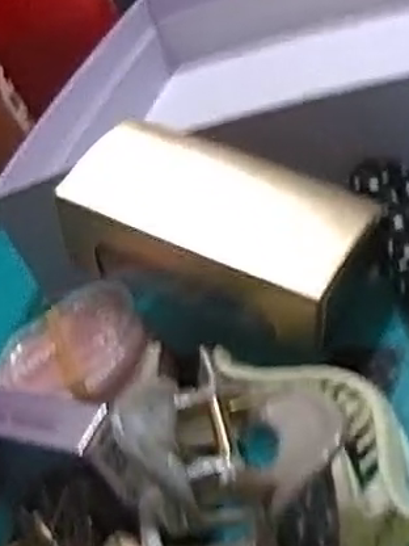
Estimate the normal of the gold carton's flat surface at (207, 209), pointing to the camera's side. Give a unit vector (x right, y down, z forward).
[-0.11, -0.58, -0.81]

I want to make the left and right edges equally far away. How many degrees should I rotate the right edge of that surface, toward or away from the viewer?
turn it 7 deg away from the viewer

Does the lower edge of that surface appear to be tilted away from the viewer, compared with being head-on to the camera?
no

